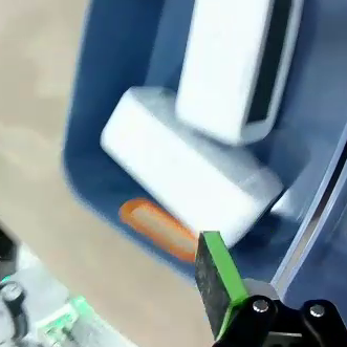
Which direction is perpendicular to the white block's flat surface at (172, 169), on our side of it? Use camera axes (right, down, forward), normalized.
x=-0.54, y=0.19, z=-0.82
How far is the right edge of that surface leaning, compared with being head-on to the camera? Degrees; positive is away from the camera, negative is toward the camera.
-33
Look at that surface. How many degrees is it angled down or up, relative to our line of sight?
down by 12°
